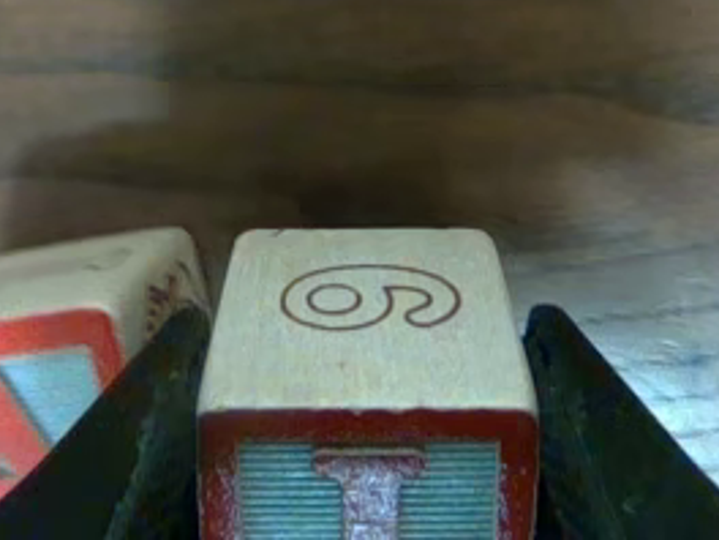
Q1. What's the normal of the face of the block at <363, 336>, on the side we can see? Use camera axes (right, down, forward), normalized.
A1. x=-0.01, y=-0.83, z=-0.56

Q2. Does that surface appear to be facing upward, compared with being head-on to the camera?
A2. yes

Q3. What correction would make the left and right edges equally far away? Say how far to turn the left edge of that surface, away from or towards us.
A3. 0 degrees

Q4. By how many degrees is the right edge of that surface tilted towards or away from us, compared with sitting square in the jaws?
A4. towards us by 1 degree

